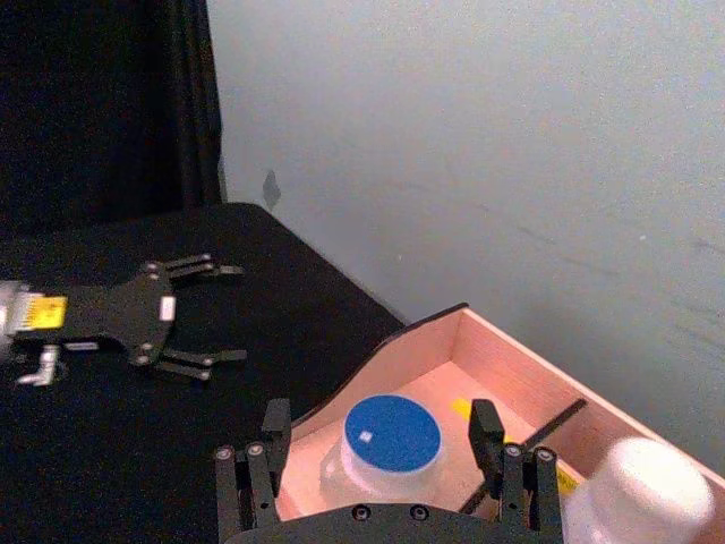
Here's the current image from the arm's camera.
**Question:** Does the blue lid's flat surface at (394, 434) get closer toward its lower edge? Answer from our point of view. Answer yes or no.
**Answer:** Yes.

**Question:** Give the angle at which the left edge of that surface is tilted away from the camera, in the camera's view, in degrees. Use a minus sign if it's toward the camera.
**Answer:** -6

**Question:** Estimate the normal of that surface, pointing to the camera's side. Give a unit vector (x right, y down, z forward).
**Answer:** (0.03, -0.85, -0.53)

